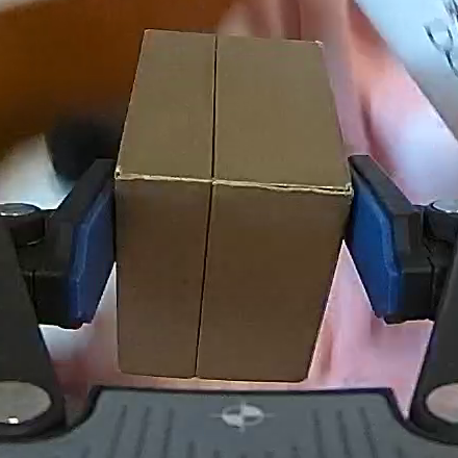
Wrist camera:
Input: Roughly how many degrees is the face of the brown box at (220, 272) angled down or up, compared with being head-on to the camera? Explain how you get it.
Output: Normal (right, down, forward): [-0.02, 0.67, -0.74]
Result: 45° down.
